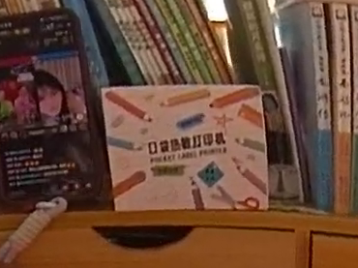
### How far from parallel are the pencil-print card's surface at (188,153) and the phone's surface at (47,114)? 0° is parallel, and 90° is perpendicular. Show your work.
Normal (right, down, forward): (0.07, 0.06, -1.00)
Other normal: (-0.01, -0.25, -0.97)
Result: 18 degrees.

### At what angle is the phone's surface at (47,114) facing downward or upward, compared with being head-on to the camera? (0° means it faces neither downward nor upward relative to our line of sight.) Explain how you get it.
Normal (right, down, forward): (-0.01, -0.25, -0.97)
Result: 16 degrees up.

